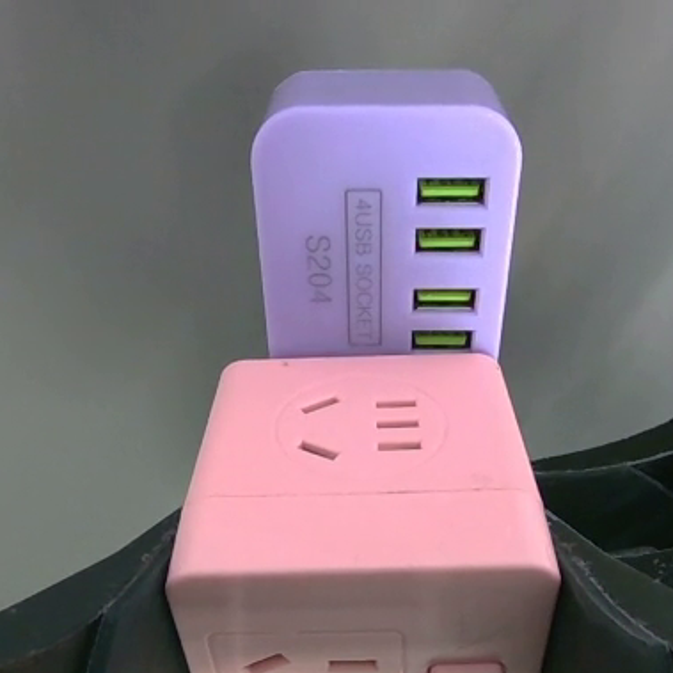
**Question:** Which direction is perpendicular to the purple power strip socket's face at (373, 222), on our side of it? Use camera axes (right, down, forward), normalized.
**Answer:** x=0.01, y=0.44, z=-0.90

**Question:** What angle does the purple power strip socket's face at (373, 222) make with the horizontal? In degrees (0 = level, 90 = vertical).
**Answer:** 24°

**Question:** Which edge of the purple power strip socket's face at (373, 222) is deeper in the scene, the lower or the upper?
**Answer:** lower

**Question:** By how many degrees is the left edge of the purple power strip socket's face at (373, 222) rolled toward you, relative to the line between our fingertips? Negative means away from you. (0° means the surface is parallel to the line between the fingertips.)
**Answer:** 3

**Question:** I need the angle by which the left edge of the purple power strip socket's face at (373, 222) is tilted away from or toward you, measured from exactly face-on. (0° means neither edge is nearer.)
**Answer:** toward by 4°

